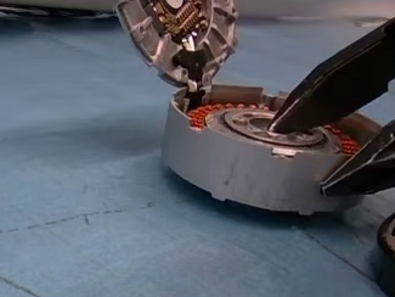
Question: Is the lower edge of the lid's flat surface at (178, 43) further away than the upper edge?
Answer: Nope.

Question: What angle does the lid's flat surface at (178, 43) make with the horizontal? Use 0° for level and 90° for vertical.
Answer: 63°.

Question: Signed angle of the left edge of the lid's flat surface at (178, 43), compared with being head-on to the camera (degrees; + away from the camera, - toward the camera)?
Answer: -19

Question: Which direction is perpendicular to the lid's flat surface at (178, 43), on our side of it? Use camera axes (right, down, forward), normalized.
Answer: (0.35, -0.10, -0.93)

